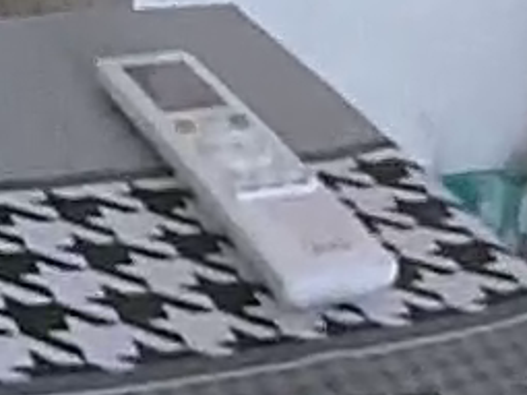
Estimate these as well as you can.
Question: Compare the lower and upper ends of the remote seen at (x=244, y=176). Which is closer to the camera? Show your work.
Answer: Ends: lower (x=365, y=317); upper (x=118, y=38)
Axis, upper to lower (right, down, forward): x=0.45, y=0.49, z=-0.74
Result: Lower.

